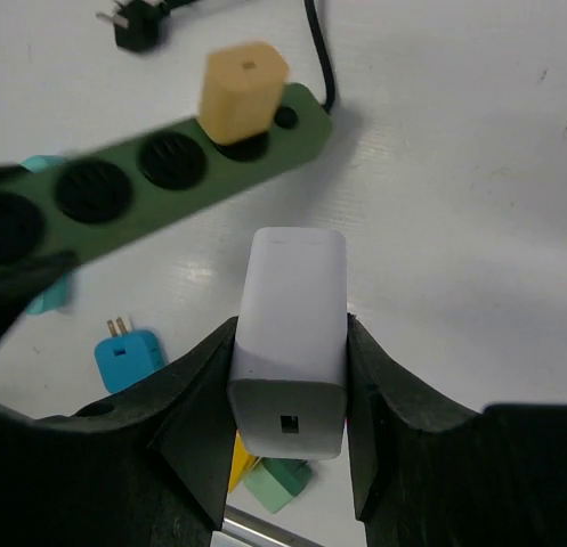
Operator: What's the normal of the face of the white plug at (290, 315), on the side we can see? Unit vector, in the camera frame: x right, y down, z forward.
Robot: (-0.05, -0.64, -0.76)
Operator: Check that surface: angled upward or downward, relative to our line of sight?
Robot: upward
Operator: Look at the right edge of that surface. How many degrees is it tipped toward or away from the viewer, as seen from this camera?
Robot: 3° toward the viewer
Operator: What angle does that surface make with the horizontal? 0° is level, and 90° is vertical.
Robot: 53°
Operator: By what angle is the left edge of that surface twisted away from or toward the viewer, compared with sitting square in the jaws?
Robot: 0°
